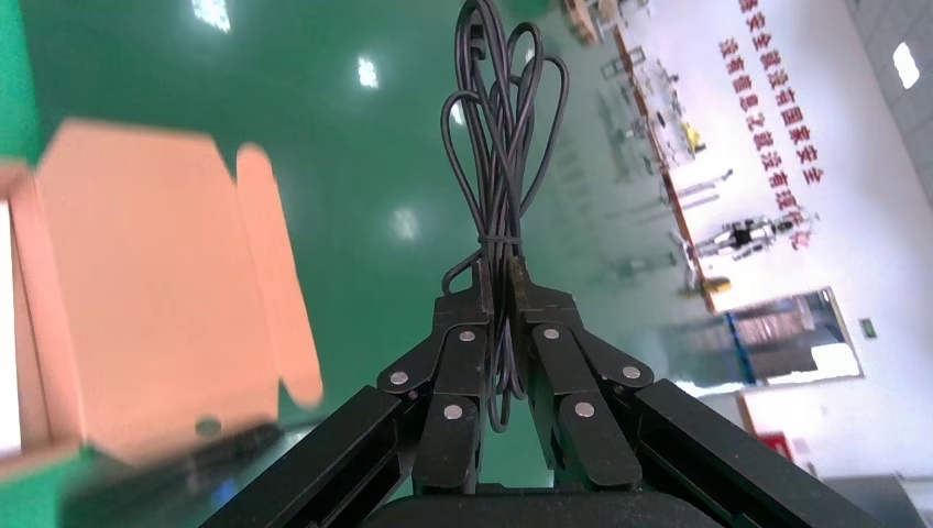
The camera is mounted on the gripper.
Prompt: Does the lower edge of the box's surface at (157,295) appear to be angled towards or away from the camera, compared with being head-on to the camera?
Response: towards

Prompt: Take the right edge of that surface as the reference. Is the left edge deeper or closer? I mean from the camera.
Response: closer

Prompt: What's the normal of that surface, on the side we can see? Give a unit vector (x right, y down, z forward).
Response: [0.75, -0.24, -0.61]

